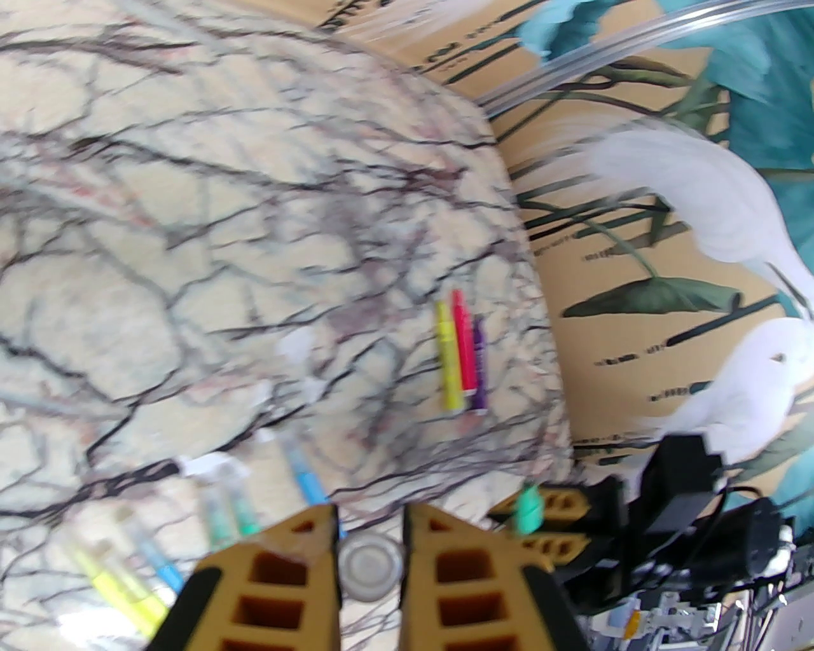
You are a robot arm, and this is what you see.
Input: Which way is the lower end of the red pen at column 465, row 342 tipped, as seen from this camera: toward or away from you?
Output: Toward me
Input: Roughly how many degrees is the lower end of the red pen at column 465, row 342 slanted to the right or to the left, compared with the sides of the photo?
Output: 8 degrees to the right
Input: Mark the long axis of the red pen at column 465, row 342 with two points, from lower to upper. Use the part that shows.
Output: column 471, row 395 and column 457, row 289
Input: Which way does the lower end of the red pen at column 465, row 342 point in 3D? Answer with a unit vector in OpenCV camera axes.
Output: x=0.10, y=0.96, z=-0.28
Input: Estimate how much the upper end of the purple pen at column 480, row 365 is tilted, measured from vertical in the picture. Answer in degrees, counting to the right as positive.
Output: -1
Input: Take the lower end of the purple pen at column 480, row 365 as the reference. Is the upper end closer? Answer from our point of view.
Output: No
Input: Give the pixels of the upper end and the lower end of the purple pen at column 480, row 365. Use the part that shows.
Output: column 478, row 316 and column 481, row 414
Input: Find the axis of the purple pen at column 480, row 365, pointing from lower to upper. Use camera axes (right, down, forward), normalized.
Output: x=0.02, y=-0.93, z=0.37
